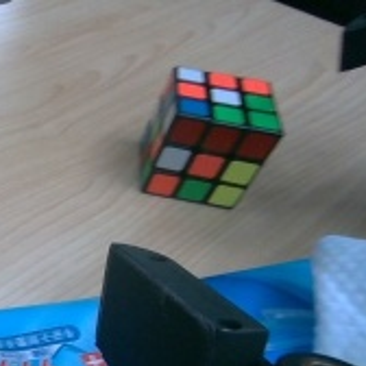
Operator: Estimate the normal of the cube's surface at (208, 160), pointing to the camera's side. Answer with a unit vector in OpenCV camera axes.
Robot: x=0.05, y=0.61, z=-0.79
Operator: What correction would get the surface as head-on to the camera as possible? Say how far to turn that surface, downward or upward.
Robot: turn it upward by 36 degrees
